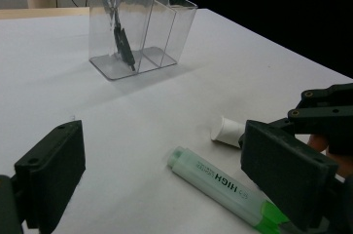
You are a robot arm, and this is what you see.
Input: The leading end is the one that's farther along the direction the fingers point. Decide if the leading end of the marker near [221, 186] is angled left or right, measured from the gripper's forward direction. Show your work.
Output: Ends: left [172, 152]; right [283, 229]
Axis, right to left (right, down, forward): (-0.83, -0.52, 0.19)
Fingers: (-0.13, -0.30, 0.94)
Result: Left
